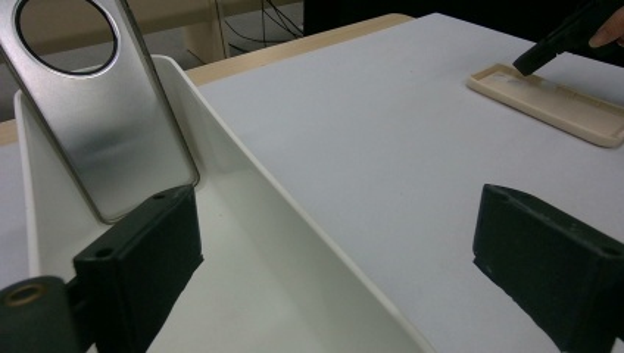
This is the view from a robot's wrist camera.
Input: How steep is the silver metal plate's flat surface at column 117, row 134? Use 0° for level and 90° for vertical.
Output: 66 deg
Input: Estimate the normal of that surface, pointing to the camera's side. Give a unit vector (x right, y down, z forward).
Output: (0.57, 0.20, -0.80)
